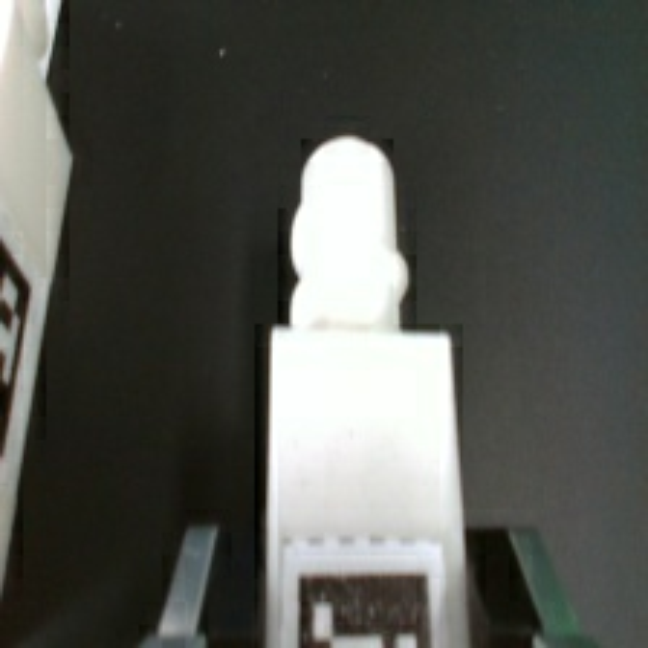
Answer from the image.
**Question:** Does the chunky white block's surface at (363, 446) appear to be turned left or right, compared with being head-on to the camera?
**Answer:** right

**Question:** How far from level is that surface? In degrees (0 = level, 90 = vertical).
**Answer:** 6°

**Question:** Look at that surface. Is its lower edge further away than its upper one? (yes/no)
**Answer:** no

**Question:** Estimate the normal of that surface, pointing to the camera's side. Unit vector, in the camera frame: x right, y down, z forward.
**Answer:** x=0.07, y=-0.29, z=-0.95

